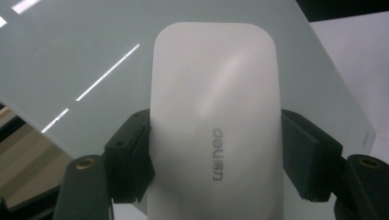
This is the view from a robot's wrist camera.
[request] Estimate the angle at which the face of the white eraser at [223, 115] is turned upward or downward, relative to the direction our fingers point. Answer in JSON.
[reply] {"direction": "up", "degrees": 27}
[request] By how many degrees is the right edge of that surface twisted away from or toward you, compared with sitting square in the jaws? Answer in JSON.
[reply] {"direction": "away", "degrees": 1}
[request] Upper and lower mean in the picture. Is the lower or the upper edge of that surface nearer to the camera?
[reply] The lower edge
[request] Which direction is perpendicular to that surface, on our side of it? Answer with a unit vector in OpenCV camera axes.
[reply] (0.02, -0.17, -0.99)
